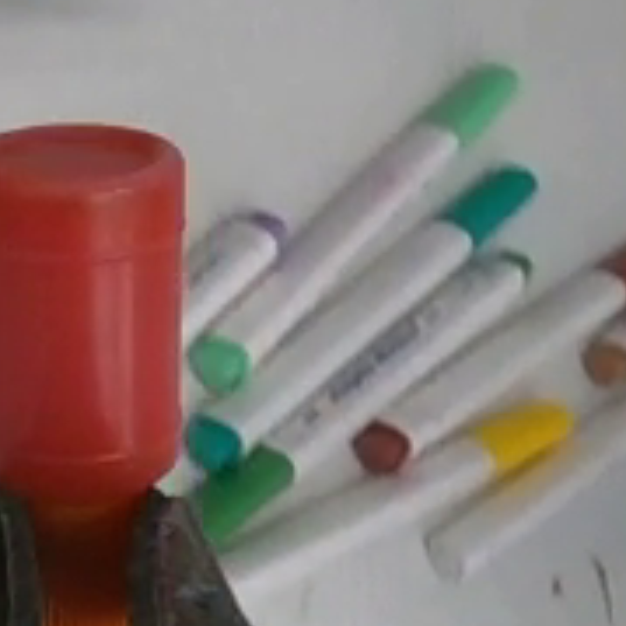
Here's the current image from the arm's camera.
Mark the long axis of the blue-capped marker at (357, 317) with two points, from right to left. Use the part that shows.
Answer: (527, 170) and (193, 459)
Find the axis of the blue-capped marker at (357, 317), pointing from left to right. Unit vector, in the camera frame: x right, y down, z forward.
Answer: (0.63, -0.54, 0.56)
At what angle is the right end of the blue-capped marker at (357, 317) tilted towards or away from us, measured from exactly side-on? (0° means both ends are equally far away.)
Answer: 36 deg away
